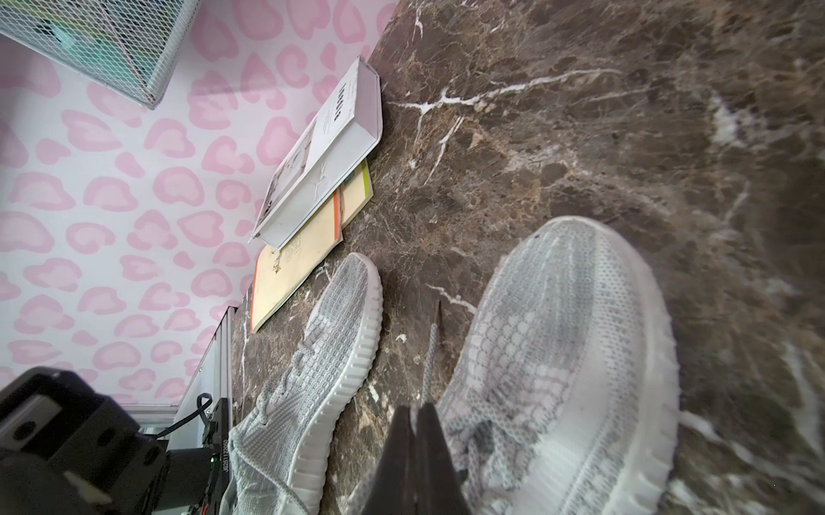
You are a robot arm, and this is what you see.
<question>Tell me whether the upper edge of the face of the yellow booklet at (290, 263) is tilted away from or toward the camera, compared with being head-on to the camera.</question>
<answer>Away.</answer>
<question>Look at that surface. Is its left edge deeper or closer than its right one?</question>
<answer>Deeper.</answer>
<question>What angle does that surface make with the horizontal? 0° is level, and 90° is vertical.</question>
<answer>2 degrees.</answer>
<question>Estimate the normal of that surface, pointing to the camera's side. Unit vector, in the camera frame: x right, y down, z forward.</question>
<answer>x=-0.67, y=-0.29, z=-0.68</answer>
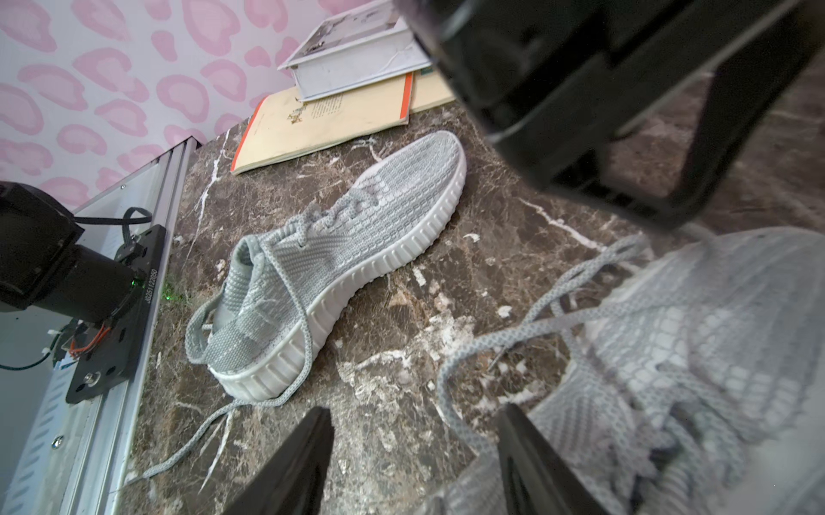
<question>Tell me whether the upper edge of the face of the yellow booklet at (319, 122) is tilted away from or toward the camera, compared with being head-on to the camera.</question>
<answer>Away.</answer>
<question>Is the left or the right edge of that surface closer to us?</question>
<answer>Right.</answer>
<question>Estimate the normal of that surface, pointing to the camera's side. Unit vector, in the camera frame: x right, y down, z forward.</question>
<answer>x=-0.31, y=-0.48, z=-0.82</answer>
